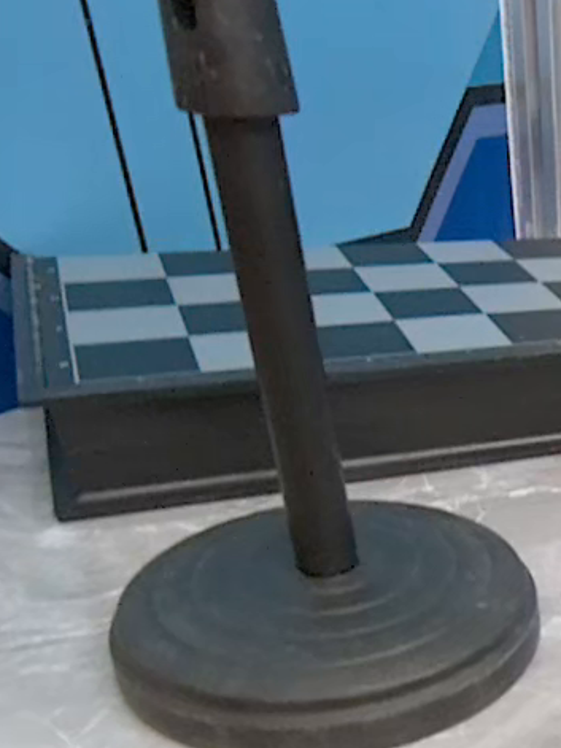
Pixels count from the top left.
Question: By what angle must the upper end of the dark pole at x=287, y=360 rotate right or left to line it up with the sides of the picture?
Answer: turn it right by 12°

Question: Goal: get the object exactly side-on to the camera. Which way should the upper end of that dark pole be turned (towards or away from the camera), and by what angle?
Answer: turn it away from the camera by 17°

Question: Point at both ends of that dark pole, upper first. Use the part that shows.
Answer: x=236, y=115 and x=332, y=576

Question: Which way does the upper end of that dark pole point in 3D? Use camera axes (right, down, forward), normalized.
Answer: (-0.14, -0.95, -0.29)

